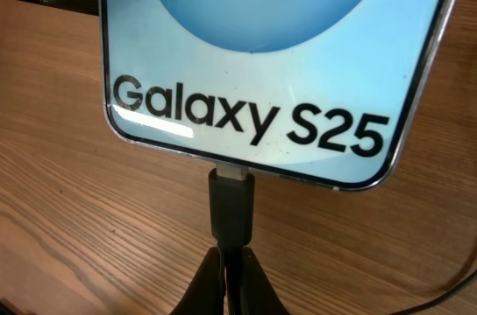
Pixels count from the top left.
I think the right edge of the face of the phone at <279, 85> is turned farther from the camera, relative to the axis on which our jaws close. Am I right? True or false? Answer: false
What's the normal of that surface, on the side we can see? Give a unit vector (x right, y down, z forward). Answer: x=-0.22, y=0.28, z=-0.94
